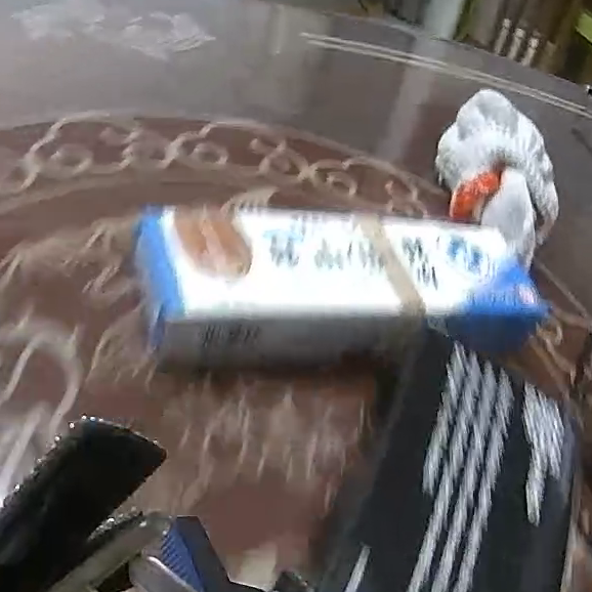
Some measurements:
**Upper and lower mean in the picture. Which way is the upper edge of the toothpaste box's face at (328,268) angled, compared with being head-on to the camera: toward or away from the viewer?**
away

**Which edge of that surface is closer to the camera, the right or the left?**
left

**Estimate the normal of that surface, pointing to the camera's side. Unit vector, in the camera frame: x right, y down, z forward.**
[0.32, -0.67, -0.67]

